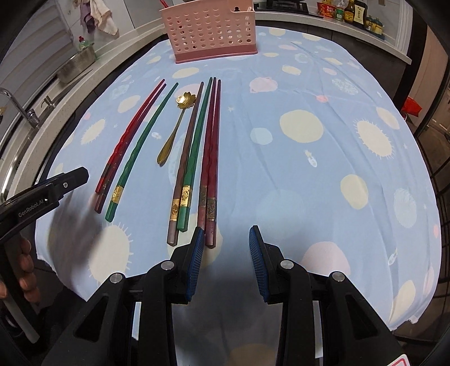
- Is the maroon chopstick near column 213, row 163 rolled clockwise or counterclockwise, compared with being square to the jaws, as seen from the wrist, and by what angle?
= 0°.
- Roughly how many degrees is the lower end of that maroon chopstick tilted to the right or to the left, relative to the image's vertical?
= 3° left.
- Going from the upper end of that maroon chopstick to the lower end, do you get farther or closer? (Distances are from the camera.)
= Closer.
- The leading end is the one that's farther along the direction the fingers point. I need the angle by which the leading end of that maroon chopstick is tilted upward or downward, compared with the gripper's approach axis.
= 48° up.
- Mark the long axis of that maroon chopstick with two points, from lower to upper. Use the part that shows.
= column 210, row 248 and column 219, row 79
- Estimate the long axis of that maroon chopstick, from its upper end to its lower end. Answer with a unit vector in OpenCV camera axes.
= (-0.01, 0.87, -0.49)
